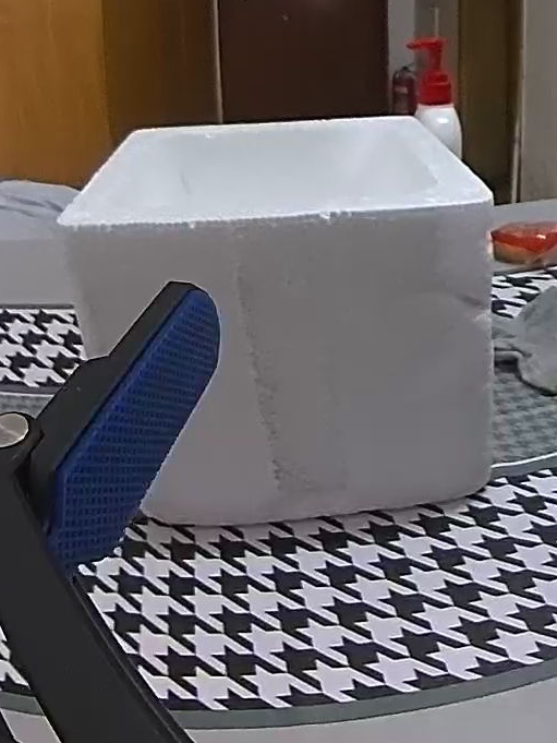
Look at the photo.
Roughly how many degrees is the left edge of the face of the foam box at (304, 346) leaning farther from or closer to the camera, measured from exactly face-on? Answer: closer by 4 deg
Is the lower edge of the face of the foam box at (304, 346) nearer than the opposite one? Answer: no
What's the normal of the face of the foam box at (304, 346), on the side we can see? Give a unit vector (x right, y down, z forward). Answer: (0.03, 0.54, -0.84)
